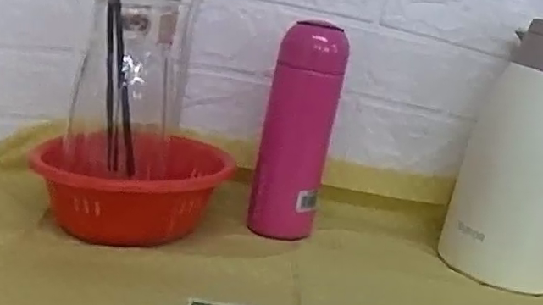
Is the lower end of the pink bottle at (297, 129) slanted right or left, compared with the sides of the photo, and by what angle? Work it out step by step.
Ends: lower (278, 238); upper (321, 21)
Result: left by 11 degrees
